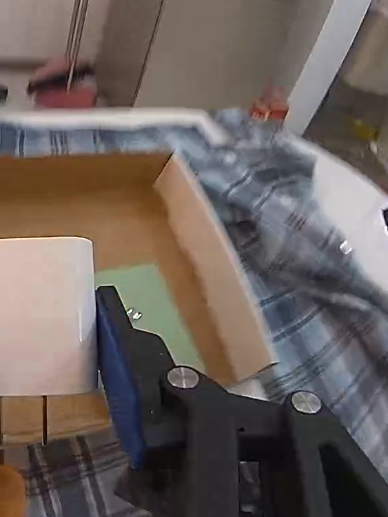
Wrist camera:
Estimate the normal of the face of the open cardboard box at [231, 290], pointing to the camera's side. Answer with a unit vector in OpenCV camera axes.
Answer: x=-0.78, y=0.08, z=-0.62
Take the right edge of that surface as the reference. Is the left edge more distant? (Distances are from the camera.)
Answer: Yes.
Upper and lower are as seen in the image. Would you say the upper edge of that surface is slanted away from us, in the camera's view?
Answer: No.
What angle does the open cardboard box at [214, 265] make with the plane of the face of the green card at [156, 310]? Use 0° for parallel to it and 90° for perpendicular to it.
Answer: 7°.
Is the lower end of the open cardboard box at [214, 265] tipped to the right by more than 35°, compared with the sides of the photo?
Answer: No.
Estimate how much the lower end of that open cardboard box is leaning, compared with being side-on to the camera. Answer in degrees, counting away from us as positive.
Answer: -20
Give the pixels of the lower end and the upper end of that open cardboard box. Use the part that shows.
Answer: [254, 375] and [167, 158]
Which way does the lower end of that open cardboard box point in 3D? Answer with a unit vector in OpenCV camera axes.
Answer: x=0.36, y=0.87, z=-0.35
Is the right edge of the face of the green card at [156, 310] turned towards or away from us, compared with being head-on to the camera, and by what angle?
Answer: 25° away.
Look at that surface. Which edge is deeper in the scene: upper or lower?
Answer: Upper.
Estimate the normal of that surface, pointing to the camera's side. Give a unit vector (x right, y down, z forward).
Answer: x=0.42, y=-0.59, z=-0.69
